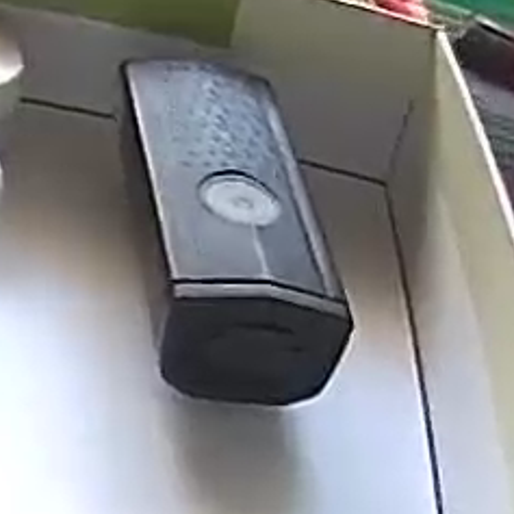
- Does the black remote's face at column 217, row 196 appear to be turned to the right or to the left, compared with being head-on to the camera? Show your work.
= Normal (right, down, forward): x=0.24, y=-0.78, z=-0.57
Result: to the right
